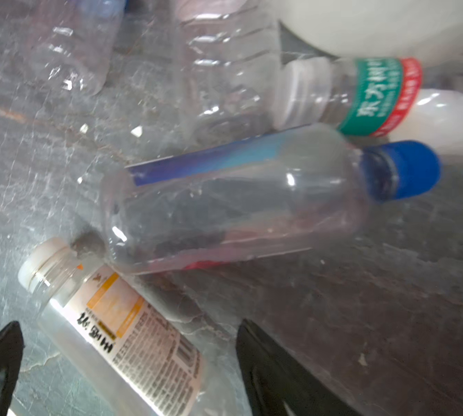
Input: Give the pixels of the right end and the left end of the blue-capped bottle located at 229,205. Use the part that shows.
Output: 437,156 and 102,235
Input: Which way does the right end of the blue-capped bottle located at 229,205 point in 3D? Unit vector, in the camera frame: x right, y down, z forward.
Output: [0.95, -0.23, 0.21]
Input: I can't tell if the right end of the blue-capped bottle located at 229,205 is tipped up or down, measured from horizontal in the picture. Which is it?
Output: up
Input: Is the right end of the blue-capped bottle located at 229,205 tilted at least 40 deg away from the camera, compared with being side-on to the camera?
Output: no
